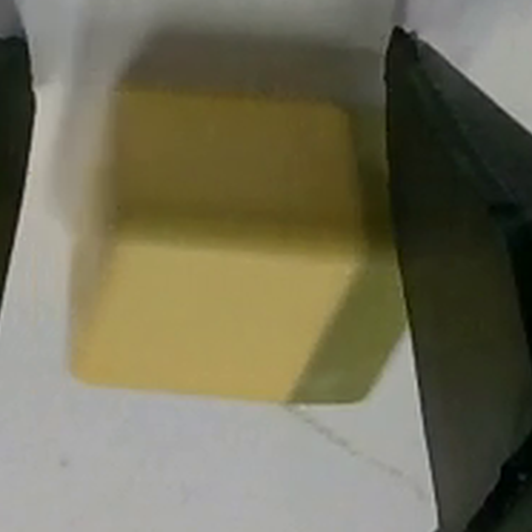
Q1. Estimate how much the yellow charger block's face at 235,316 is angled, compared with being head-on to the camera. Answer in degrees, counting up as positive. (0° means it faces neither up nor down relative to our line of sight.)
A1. -55

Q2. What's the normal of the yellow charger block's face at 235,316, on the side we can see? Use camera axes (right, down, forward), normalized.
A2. (0.04, 0.80, -0.60)

